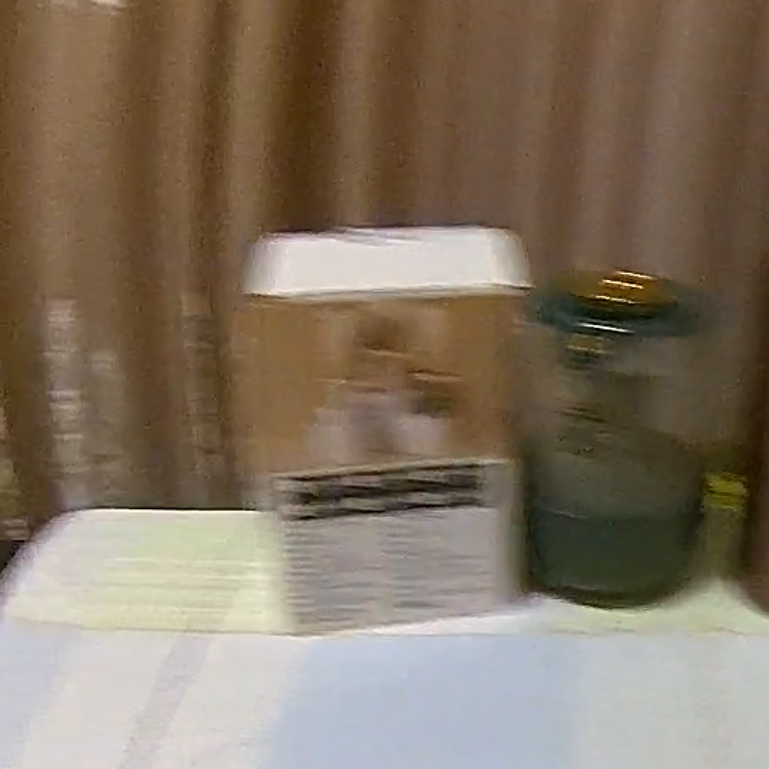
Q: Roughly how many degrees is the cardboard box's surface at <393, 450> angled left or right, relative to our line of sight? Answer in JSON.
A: {"direction": "right", "degrees": 3}
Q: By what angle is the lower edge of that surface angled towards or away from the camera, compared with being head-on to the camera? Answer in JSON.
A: {"direction": "away", "degrees": 23}
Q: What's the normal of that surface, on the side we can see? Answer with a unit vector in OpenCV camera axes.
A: [0.03, 0.33, -0.94]
